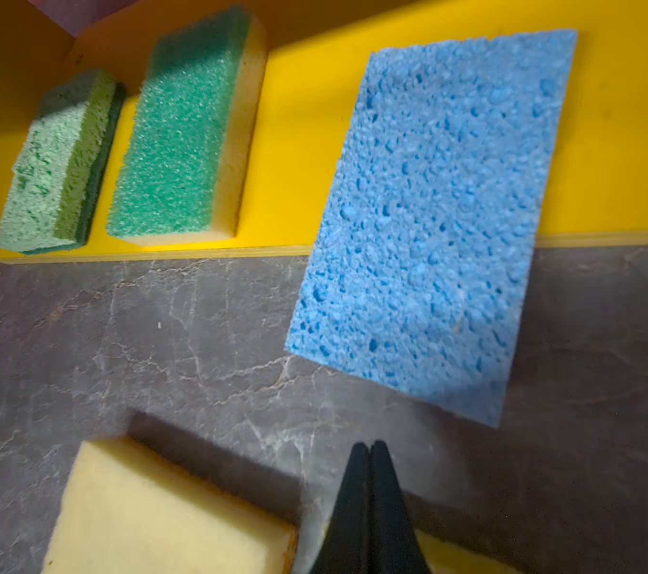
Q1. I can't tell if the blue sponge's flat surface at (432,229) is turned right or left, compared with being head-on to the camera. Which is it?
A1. left

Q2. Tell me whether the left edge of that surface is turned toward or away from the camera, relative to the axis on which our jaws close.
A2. away

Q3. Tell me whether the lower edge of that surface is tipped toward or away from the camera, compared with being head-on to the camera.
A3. toward

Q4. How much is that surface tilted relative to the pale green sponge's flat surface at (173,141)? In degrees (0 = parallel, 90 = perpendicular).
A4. 1 degree

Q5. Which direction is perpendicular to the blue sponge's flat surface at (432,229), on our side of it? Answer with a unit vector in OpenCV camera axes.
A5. x=-0.49, y=-0.19, z=-0.85

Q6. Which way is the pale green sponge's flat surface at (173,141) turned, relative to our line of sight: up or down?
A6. up

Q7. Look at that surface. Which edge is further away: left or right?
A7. left

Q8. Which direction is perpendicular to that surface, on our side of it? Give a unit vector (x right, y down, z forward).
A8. x=-0.48, y=-0.20, z=-0.85

